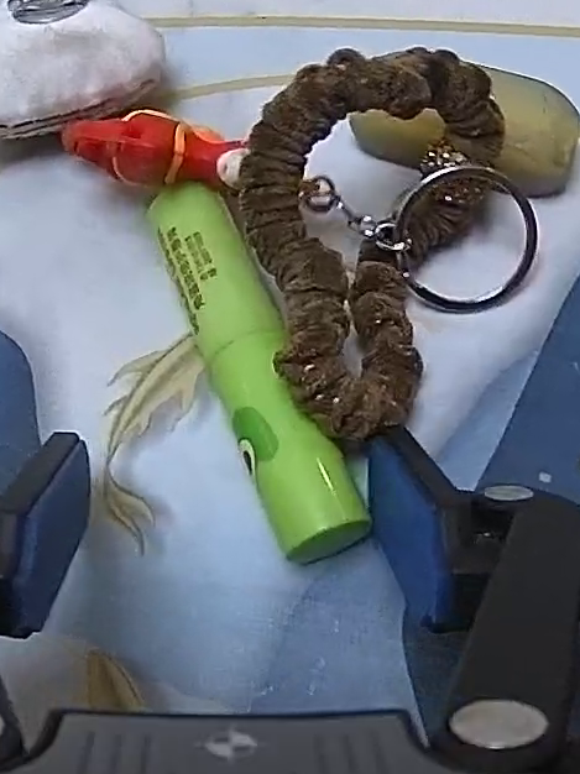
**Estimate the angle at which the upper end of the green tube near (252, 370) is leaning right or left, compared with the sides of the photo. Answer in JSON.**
{"direction": "left", "degrees": 23}

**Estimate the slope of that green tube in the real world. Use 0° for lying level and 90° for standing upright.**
2°

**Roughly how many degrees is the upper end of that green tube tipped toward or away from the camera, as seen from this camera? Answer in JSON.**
{"direction": "away", "degrees": 29}

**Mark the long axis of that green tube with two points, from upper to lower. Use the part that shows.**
(176, 185) and (329, 554)

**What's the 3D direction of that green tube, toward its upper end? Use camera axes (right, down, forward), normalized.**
(-0.36, -0.82, 0.44)

